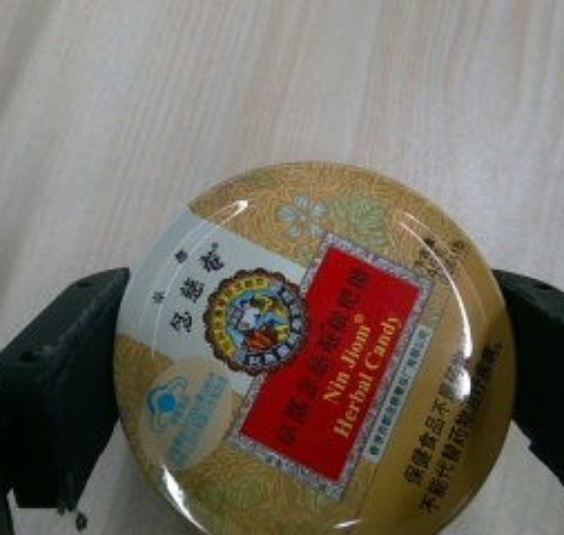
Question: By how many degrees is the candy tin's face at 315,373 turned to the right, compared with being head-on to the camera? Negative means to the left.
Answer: 7

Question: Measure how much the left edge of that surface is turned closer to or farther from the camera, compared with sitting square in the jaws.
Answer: Closer by 1°.

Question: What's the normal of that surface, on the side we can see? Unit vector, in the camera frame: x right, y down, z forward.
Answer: (0.06, -0.22, -0.97)

